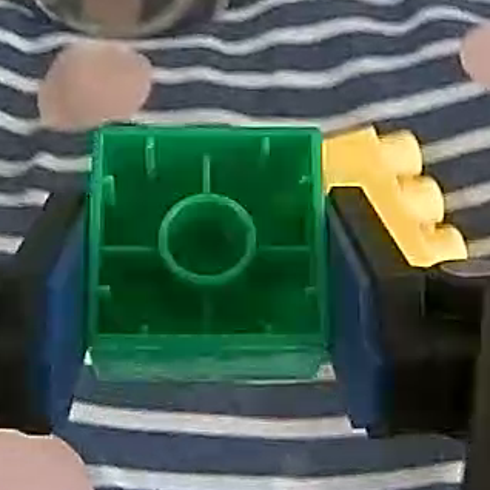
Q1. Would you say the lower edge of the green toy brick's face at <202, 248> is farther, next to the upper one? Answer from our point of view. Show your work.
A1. Normal (right, down, forward): (-0.03, -0.24, -0.97)
Result: no

